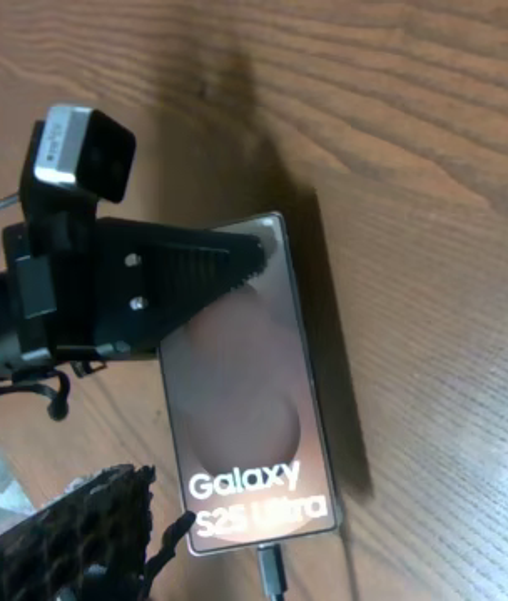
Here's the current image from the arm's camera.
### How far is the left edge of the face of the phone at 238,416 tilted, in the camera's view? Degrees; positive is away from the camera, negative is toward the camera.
21

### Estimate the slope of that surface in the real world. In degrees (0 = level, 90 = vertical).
34 degrees.

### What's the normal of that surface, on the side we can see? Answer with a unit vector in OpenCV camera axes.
(-0.34, -0.08, -0.94)

